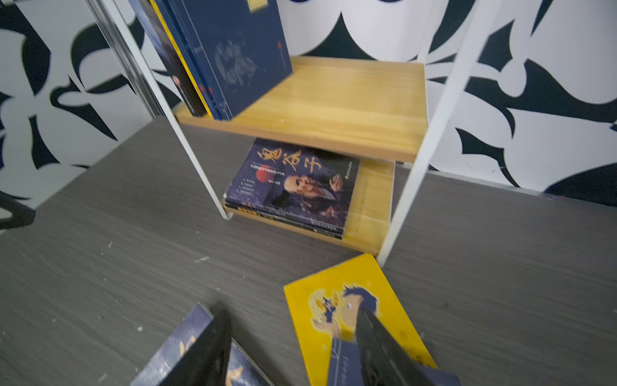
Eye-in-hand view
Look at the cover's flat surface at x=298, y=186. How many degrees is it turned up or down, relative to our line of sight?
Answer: 40 deg up.
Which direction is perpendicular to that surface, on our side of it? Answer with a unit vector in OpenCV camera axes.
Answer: [-0.04, -0.62, -0.78]
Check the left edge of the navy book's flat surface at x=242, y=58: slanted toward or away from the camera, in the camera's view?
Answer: Toward the camera.
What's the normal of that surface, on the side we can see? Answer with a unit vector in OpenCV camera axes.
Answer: [0.82, 0.25, -0.52]
